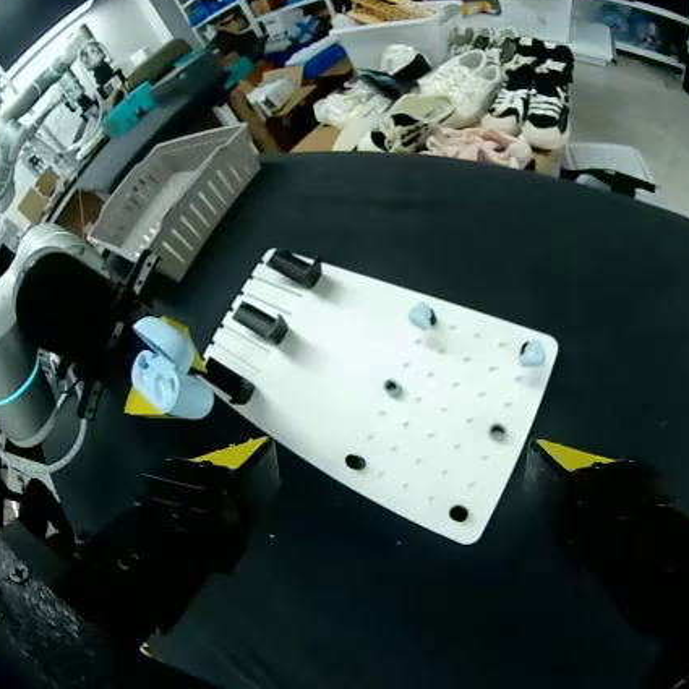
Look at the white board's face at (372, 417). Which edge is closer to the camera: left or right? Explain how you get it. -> Normal (right, down, forward): [-0.38, -0.36, -0.85]
Result: The right edge.
